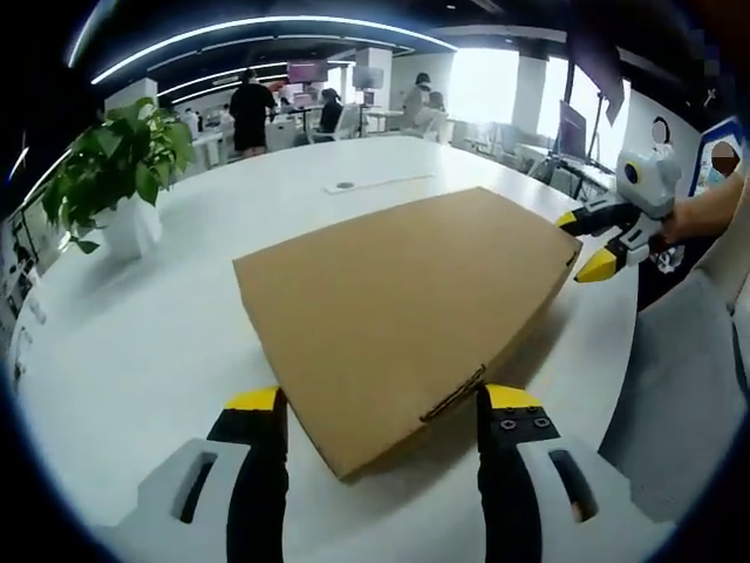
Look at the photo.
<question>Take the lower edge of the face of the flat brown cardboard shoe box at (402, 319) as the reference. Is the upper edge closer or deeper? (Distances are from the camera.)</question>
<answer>deeper</answer>
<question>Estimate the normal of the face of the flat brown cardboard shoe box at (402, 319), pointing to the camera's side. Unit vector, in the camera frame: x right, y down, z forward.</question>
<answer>x=0.03, y=-0.74, z=-0.68</answer>
